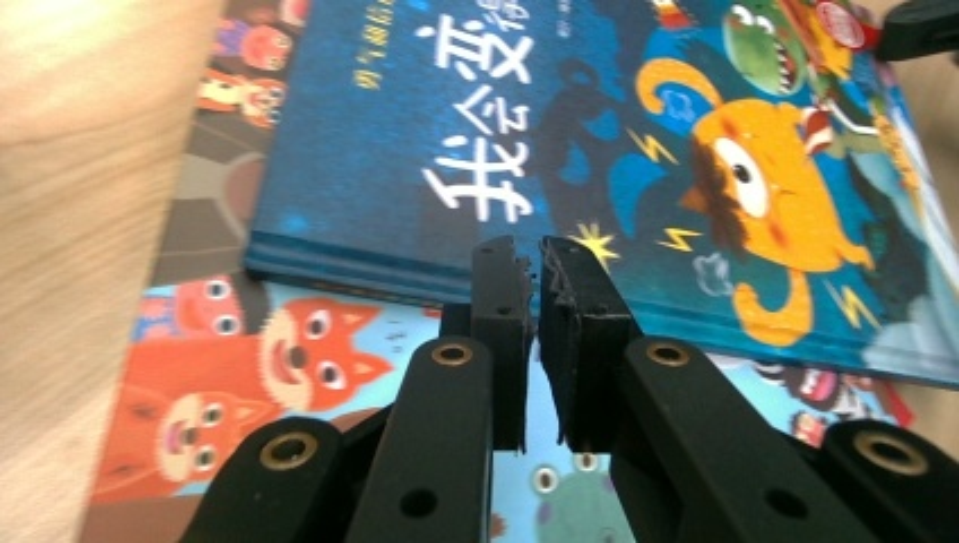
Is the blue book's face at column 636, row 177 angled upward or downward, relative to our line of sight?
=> Upward.
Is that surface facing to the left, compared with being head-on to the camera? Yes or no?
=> No.
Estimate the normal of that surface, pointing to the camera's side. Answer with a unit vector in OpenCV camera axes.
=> (0.30, -0.34, -0.89)
